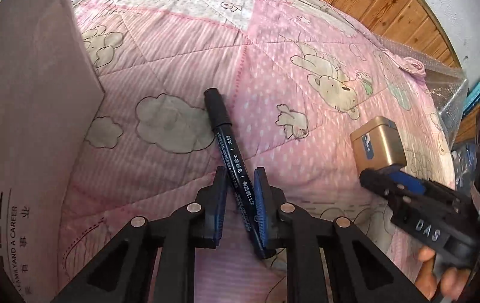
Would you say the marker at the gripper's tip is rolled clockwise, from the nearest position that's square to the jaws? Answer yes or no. no
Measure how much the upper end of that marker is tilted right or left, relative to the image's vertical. 18 degrees left
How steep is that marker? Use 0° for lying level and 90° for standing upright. 1 degree
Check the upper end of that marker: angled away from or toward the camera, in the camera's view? away from the camera
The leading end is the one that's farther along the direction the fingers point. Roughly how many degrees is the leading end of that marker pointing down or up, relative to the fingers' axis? 51 degrees up
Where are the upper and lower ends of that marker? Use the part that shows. (211, 87) and (265, 258)
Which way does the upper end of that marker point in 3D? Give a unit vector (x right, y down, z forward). (-0.30, -0.92, 0.25)
